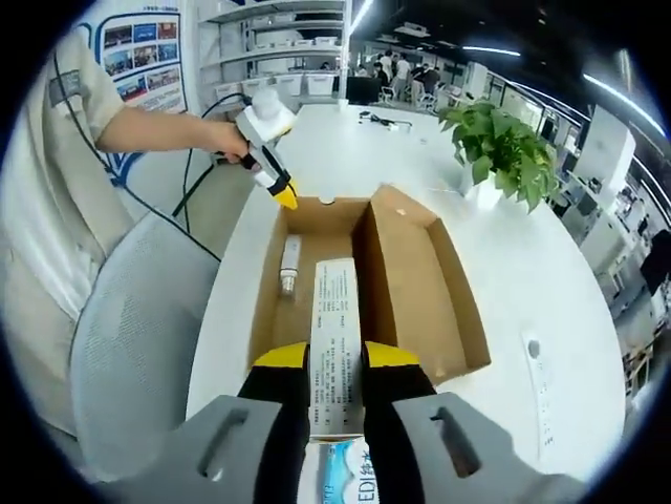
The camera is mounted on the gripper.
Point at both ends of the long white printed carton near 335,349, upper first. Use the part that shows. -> 334,258 and 337,439
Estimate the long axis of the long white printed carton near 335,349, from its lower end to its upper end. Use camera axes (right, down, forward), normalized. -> (-0.02, -0.71, 0.70)
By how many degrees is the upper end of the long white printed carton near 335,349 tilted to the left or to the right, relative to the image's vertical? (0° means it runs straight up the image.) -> 1° to the left
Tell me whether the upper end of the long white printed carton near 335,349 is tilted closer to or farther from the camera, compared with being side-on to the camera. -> farther from the camera
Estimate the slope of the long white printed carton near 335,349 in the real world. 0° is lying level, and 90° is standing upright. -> 3°
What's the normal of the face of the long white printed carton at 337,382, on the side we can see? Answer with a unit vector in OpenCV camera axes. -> (-0.07, -0.73, -0.68)
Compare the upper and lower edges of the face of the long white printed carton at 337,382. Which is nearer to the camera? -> the lower edge
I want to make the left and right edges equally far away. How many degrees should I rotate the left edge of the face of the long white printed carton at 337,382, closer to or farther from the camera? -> turn it 4° closer to the camera
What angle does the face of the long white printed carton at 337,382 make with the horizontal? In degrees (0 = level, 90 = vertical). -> 8°
